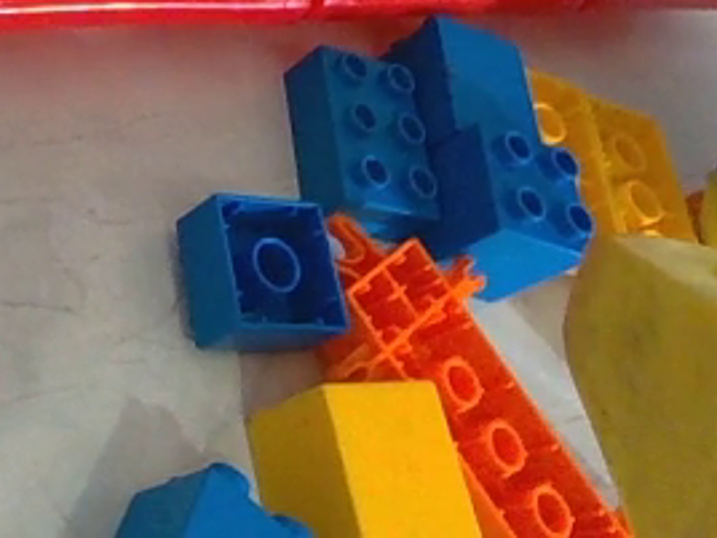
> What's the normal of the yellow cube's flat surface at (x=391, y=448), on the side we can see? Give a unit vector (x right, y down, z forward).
[0.59, -0.33, -0.74]
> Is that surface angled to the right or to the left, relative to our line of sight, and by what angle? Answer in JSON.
{"direction": "right", "degrees": 39}
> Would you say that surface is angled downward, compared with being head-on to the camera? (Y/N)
N
